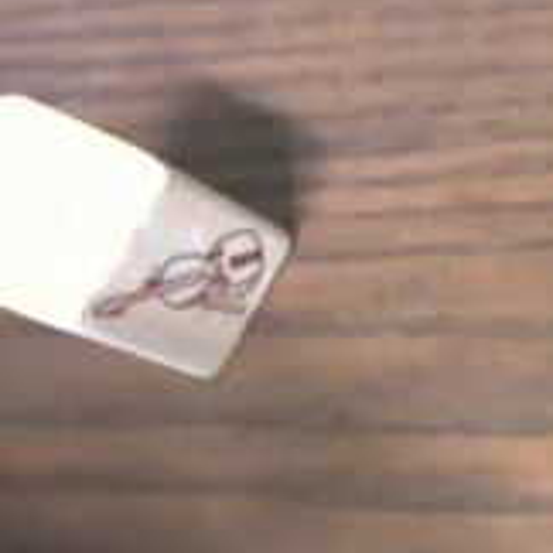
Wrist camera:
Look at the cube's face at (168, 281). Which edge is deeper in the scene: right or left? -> the right edge
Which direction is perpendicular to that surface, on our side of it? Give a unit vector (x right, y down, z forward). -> (0.69, 0.36, -0.63)
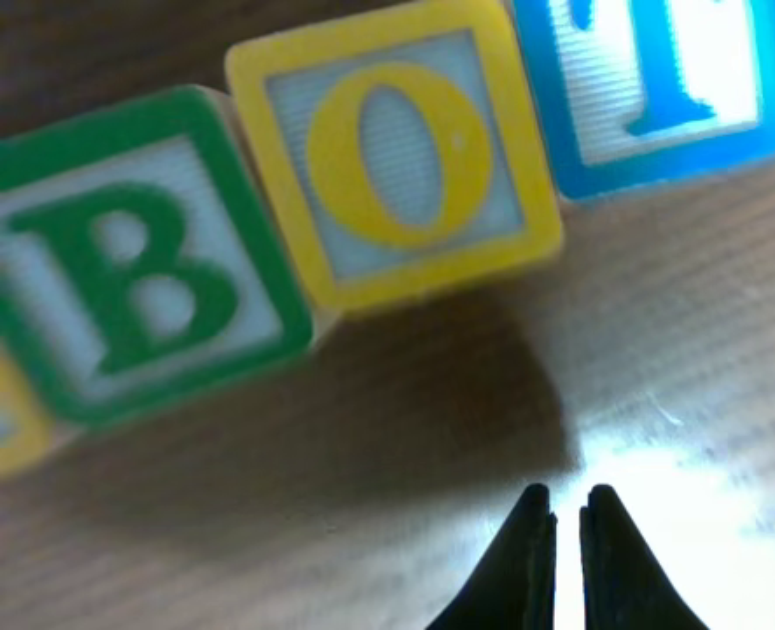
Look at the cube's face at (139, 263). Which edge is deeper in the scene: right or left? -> the left edge
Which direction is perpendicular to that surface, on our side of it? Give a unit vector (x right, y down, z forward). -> (-0.12, 0.20, -0.97)
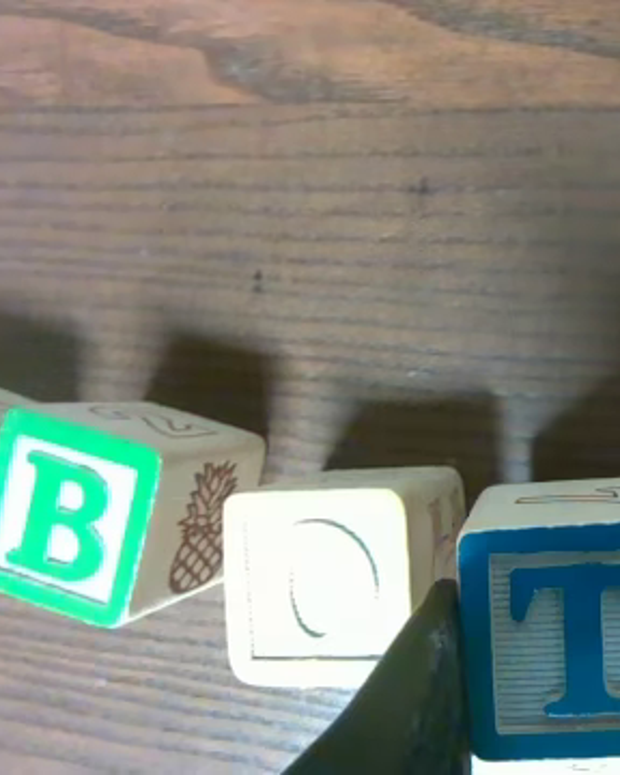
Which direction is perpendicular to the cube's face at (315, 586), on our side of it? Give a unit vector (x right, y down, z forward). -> (-0.46, 0.00, -0.89)
